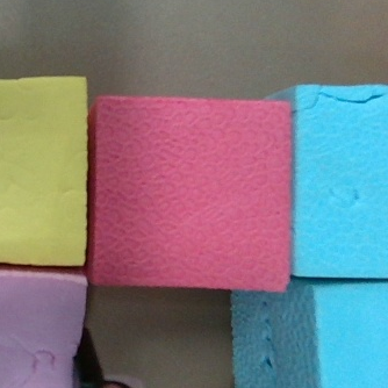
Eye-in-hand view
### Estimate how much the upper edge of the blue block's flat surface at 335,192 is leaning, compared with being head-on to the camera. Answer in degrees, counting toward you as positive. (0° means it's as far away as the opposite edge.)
-2

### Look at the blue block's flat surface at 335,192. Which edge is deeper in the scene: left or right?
right

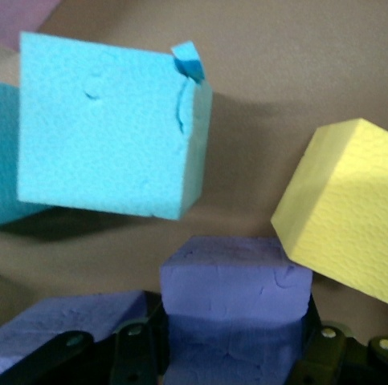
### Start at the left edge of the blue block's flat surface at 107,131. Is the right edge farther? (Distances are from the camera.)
no

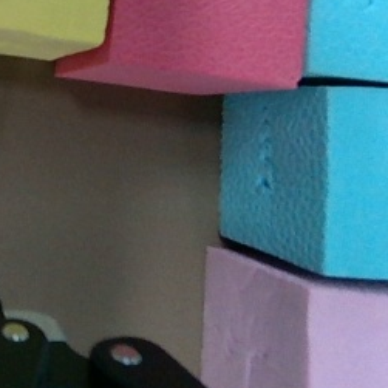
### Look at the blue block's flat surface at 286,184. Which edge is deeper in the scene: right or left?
left

